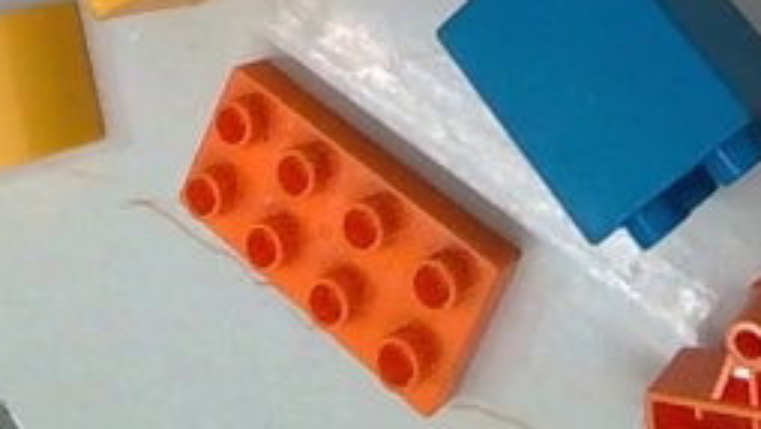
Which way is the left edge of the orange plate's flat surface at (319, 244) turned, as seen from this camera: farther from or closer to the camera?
farther from the camera

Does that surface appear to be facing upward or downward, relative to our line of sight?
downward

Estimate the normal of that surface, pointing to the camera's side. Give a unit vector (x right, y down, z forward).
x=-0.48, y=0.22, z=-0.85

